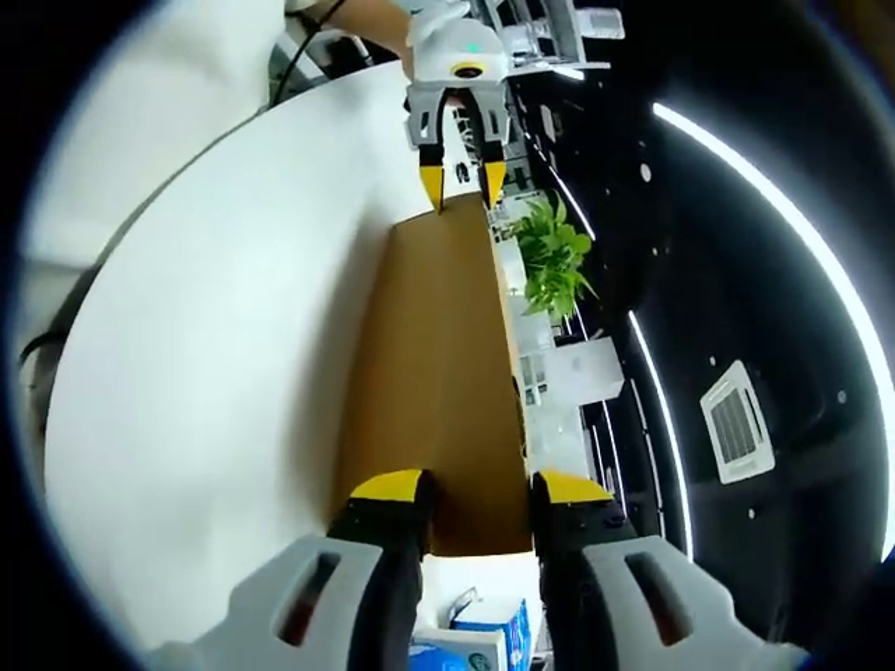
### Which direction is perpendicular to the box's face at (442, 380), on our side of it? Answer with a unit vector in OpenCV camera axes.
(-0.44, -0.58, -0.68)

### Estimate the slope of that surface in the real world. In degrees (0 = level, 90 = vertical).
85 degrees

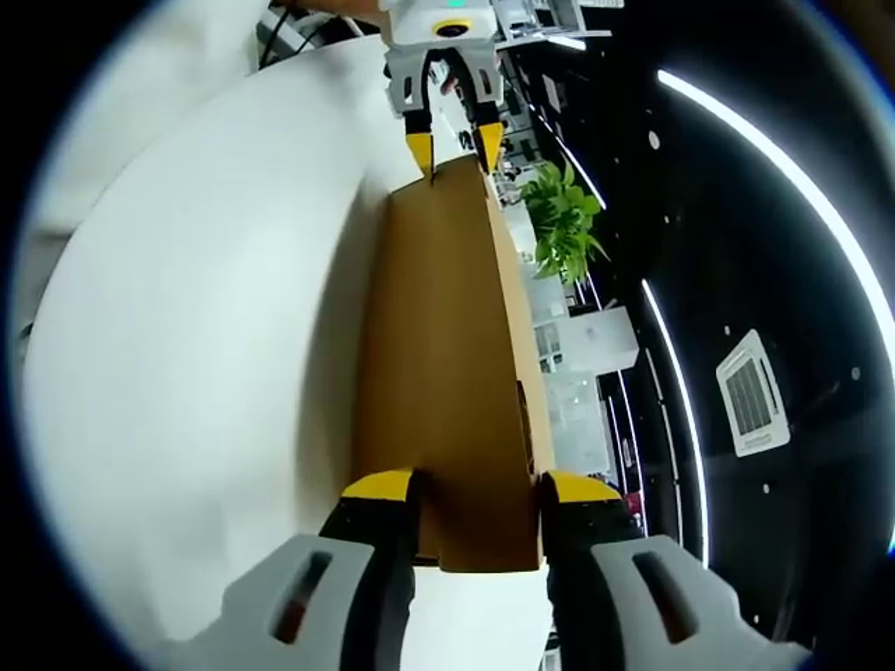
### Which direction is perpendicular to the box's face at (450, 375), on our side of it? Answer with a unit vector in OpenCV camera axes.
(-0.48, -0.44, -0.76)

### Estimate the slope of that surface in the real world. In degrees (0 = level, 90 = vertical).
86 degrees

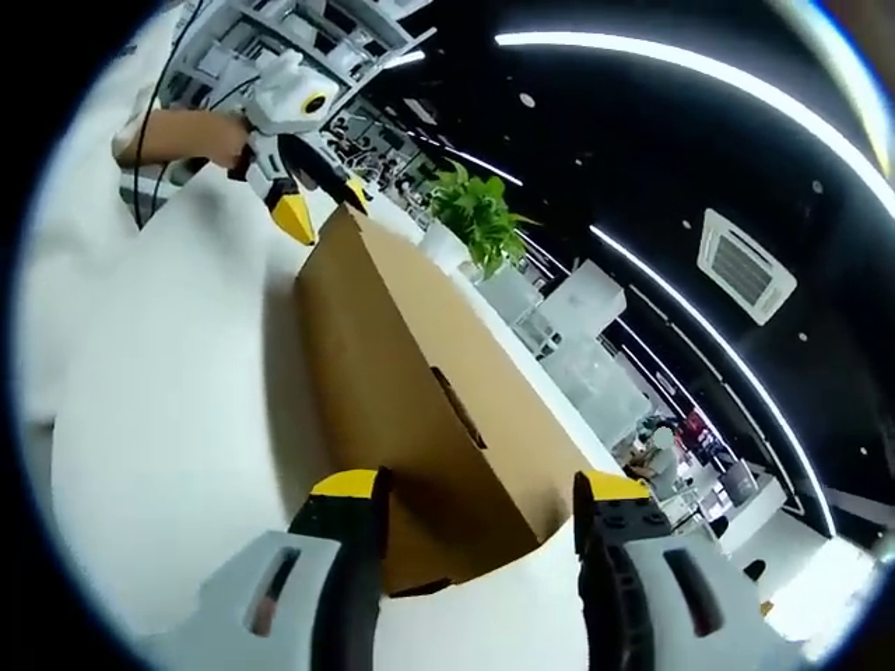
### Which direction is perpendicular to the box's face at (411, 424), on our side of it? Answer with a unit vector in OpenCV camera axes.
(-0.63, -0.27, -0.73)

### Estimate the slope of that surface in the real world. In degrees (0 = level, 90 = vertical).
88 degrees

